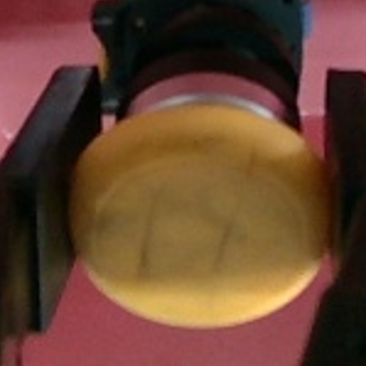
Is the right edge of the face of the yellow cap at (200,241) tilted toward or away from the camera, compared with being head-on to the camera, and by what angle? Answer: 4 degrees toward the camera.
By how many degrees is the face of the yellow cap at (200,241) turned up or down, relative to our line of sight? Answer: 37 degrees down.
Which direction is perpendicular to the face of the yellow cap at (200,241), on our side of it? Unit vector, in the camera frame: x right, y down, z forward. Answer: (-0.07, 0.56, -0.83)
